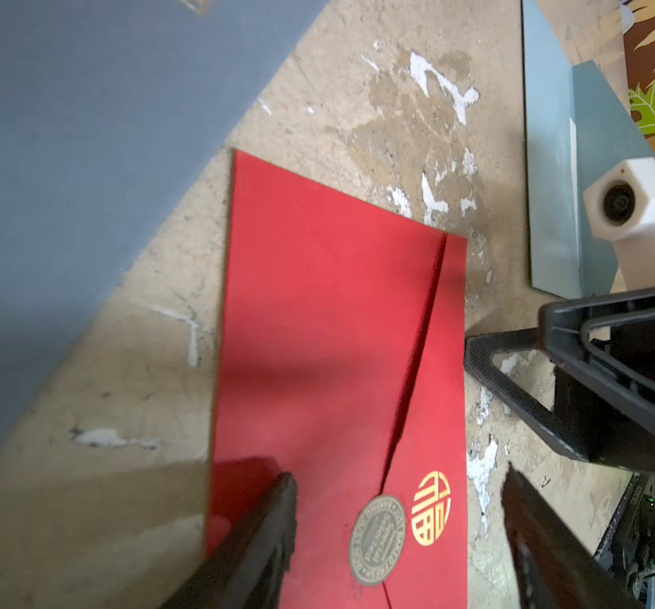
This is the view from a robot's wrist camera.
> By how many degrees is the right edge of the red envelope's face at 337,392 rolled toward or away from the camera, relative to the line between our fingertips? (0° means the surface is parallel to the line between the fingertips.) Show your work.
Normal (right, down, forward): x=0.55, y=-0.07, z=-0.83
Line between the fingertips: x=0.98, y=0.00, z=-0.22
Result: Away by 46 degrees
